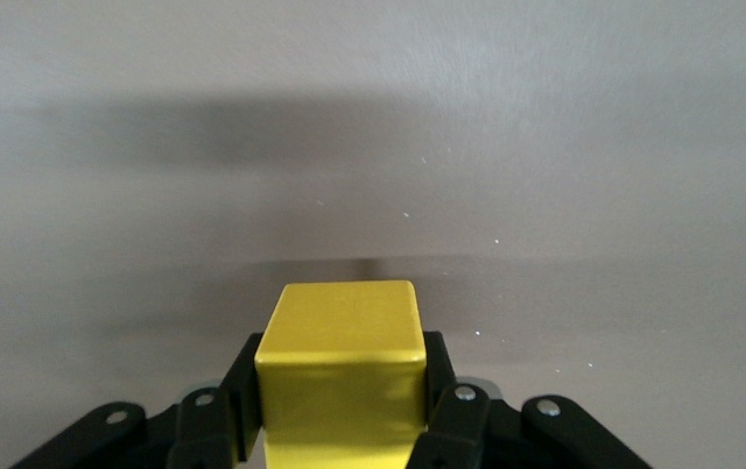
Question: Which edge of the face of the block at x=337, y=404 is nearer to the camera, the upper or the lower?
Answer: the upper edge

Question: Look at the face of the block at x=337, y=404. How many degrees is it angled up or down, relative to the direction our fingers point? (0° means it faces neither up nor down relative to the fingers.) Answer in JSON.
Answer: {"direction": "down", "degrees": 2}

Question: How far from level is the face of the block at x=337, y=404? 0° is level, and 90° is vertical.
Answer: 2 degrees

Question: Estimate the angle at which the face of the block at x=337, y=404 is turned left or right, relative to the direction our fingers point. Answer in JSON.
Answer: {"direction": "left", "degrees": 1}

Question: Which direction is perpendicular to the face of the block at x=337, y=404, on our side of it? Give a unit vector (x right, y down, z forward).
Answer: [-0.01, 0.24, -0.97]

